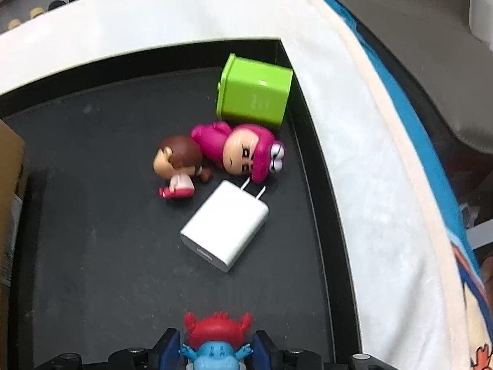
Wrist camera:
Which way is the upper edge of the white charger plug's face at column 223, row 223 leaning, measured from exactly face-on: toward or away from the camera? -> Away
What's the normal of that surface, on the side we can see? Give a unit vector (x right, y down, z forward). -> [0.05, -0.56, -0.83]
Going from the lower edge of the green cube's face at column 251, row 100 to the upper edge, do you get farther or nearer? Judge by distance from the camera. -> Nearer
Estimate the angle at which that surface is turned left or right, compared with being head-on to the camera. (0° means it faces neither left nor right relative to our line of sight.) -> 6° left
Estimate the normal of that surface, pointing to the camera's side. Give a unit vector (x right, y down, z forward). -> [-0.12, 0.46, -0.88]
